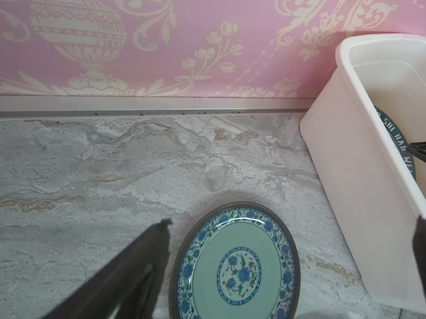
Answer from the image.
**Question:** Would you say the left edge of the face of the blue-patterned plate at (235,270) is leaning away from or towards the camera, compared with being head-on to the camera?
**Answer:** towards the camera

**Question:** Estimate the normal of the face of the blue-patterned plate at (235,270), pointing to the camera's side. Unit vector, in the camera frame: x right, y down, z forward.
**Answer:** x=0.14, y=-0.32, z=-0.94

